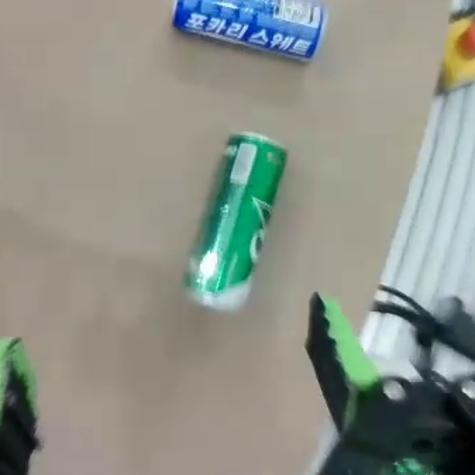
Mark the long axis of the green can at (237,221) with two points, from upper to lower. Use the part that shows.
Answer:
(263,136) and (211,306)
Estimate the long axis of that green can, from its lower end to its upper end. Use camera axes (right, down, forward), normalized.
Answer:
[0.29, -0.95, 0.05]
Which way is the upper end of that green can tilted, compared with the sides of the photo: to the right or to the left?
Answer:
to the right
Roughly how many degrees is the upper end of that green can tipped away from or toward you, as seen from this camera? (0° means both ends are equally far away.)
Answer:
away from me by 5°
